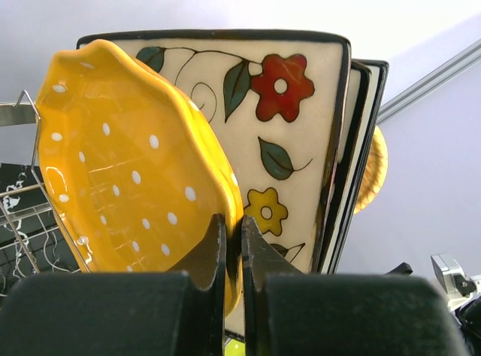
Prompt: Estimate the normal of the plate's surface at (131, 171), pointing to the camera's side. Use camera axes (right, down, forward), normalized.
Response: x=-0.50, y=0.21, z=-0.84

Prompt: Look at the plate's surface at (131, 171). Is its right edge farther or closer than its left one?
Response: closer

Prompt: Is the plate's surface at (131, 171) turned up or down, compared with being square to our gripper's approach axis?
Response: up

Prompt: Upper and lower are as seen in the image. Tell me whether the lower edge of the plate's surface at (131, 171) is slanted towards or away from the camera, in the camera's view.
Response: away from the camera

